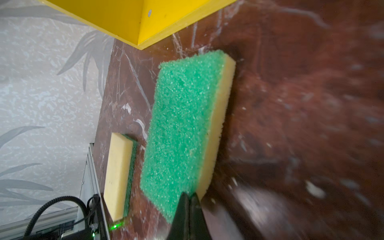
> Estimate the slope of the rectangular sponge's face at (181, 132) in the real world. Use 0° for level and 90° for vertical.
4°
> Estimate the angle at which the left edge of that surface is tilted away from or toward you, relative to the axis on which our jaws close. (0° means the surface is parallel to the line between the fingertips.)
43° away
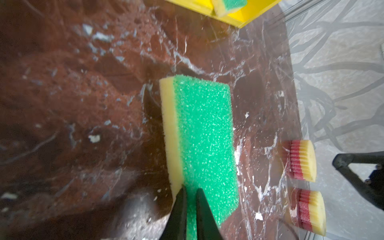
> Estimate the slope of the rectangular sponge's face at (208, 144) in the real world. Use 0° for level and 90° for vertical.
4°
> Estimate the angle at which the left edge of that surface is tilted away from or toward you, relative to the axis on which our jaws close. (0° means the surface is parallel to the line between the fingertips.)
42° toward
